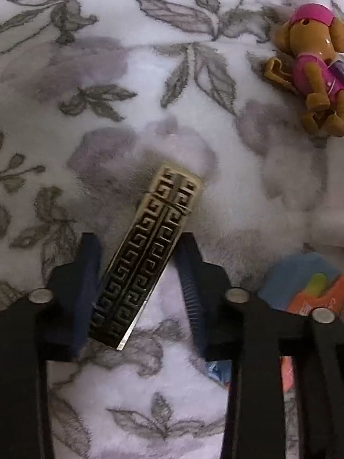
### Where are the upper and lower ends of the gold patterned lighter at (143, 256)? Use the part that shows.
(186, 170) and (98, 341)

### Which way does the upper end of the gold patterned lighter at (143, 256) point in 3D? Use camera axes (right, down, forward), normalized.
x=0.43, y=-0.89, z=0.14

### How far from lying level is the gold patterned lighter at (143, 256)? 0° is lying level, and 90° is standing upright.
1 deg.

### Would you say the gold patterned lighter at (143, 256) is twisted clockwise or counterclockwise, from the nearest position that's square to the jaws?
Clockwise.

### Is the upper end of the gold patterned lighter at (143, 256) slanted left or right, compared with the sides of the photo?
Right.

